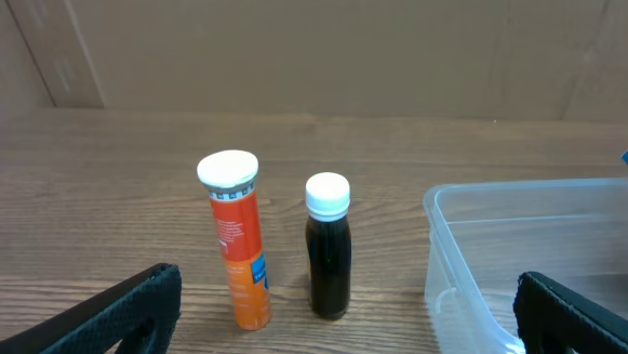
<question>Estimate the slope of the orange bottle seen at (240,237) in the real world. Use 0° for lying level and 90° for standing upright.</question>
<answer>89 deg</answer>
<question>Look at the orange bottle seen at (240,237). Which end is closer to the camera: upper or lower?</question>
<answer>The upper end</answer>
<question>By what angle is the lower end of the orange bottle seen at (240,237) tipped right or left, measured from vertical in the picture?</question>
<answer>9 deg right</answer>
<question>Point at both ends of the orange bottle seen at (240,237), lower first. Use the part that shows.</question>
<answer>(255,330) and (227,150)</answer>
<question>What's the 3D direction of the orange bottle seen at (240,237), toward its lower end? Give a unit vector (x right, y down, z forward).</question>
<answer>x=0.01, y=0.83, z=0.55</answer>
